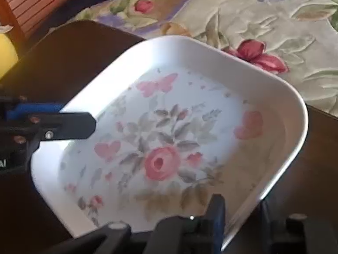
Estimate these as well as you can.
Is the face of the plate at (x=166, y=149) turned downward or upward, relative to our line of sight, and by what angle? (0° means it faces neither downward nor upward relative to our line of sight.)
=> 29° upward.
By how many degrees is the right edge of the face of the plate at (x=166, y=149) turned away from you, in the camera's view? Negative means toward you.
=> -20
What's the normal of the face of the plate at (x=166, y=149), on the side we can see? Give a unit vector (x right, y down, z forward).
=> (-0.29, -0.52, -0.81)
